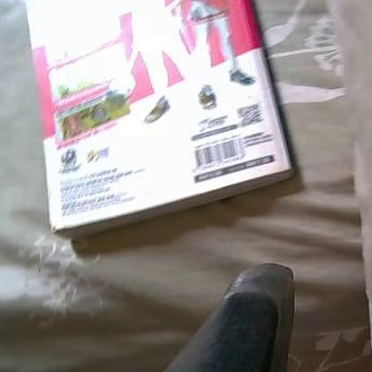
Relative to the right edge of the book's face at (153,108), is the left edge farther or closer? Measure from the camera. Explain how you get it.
Normal (right, down, forward): (-0.42, -0.37, -0.83)
Result: Farther

